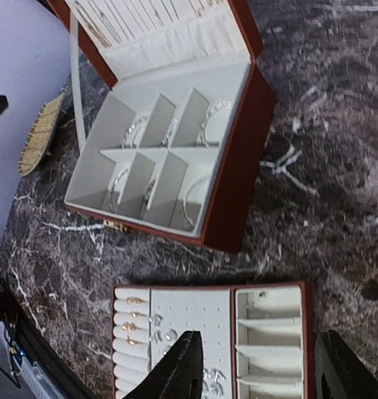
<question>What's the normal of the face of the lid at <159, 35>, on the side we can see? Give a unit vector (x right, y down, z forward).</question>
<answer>x=-0.45, y=0.79, z=-0.42</answer>
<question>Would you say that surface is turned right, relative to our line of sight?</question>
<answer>No</answer>
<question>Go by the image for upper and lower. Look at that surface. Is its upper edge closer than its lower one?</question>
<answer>Yes</answer>
